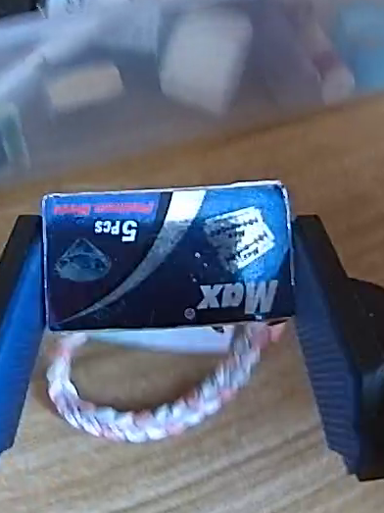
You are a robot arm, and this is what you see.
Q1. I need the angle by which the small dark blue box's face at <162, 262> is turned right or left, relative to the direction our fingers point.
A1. Right by 3 degrees

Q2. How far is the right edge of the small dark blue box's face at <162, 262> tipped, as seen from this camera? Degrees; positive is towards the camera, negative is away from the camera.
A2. -2

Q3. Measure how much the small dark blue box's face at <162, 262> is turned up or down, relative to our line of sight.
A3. Down by 2 degrees

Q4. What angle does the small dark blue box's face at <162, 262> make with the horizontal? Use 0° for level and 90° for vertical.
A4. 29 degrees

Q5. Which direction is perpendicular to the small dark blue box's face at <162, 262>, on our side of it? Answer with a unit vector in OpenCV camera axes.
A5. (0.09, 0.02, -1.00)

